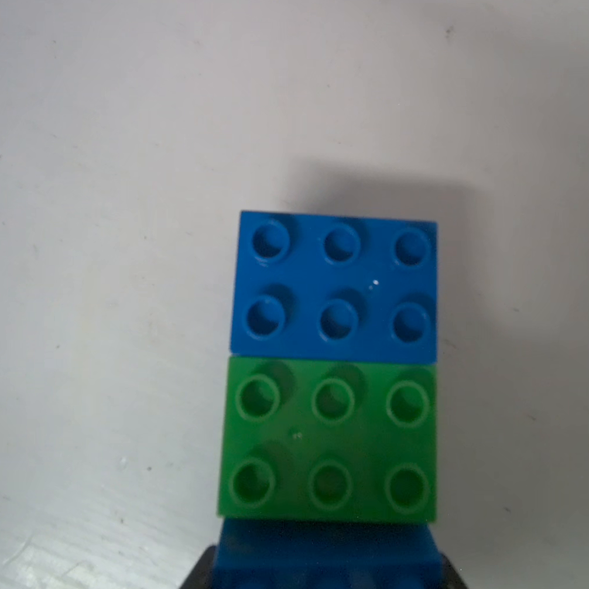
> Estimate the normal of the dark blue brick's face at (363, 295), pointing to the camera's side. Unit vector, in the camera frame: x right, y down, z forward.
(-0.03, -0.16, -0.99)
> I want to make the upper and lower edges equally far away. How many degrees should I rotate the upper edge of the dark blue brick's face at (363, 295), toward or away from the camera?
Turn it 9° toward the camera.
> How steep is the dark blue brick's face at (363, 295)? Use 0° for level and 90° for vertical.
2°.
